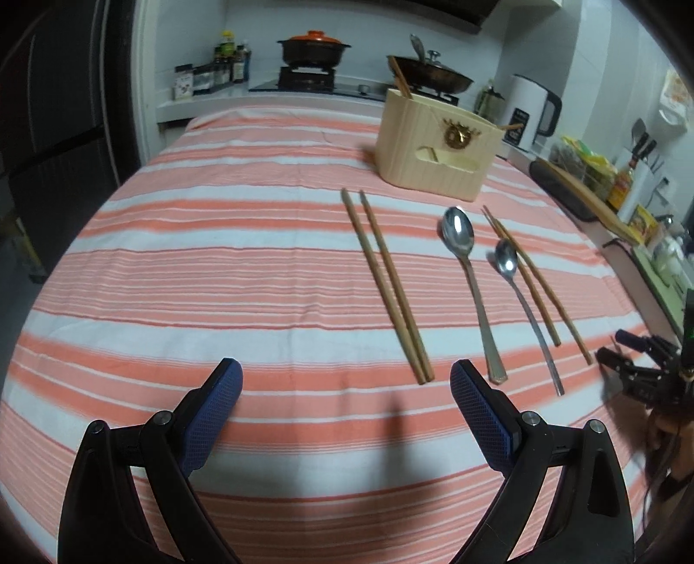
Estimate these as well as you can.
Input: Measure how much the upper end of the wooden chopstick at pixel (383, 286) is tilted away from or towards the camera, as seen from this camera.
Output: away by 42°
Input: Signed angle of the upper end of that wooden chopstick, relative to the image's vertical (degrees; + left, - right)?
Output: 23
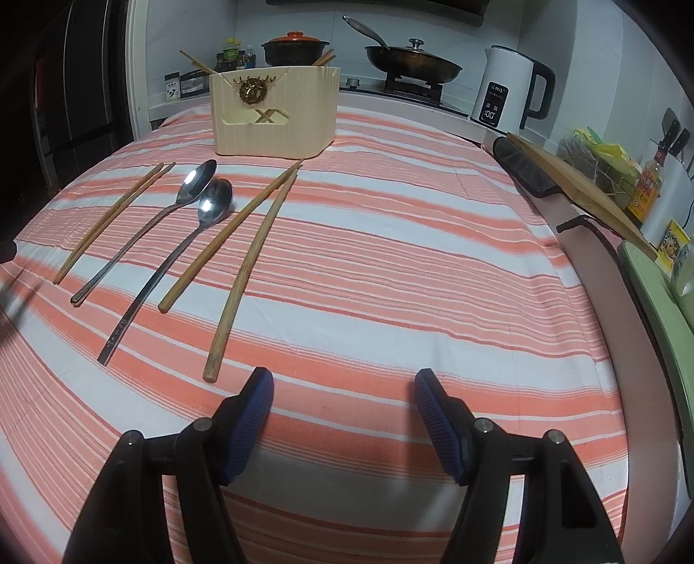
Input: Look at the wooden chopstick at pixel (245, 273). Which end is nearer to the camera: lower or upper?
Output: lower
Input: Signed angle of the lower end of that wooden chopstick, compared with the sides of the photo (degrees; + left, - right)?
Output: 23
